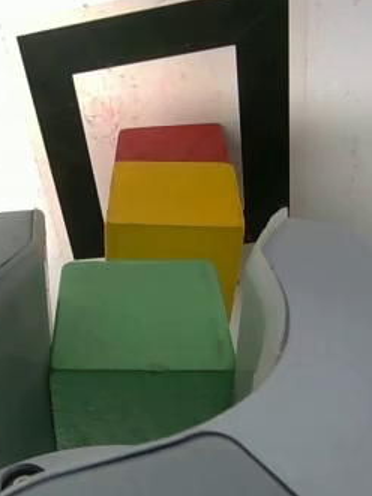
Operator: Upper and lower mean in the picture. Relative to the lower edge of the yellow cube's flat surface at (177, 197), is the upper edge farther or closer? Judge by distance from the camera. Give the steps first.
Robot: Normal (right, down, forward): (0.02, -0.79, -0.61)
Result: Farther.
